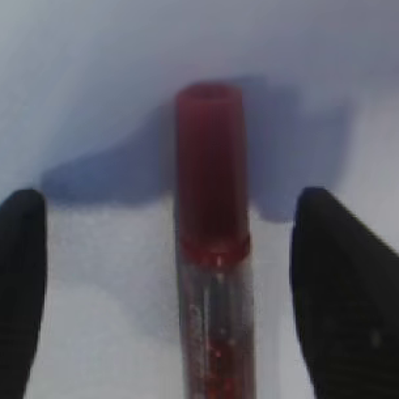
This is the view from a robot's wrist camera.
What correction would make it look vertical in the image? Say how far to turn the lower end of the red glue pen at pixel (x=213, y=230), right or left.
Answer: turn it left by 2 degrees
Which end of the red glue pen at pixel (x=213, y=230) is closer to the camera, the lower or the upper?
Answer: upper
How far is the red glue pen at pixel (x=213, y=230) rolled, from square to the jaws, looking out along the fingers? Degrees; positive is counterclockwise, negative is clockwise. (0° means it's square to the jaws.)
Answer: 3
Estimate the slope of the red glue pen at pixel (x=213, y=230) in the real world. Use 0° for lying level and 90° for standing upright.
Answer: 2 degrees
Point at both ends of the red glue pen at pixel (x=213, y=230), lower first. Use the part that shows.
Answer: (x=219, y=398) and (x=209, y=84)
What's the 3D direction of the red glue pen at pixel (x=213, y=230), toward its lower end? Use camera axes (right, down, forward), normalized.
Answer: [0.03, 0.91, 0.42]
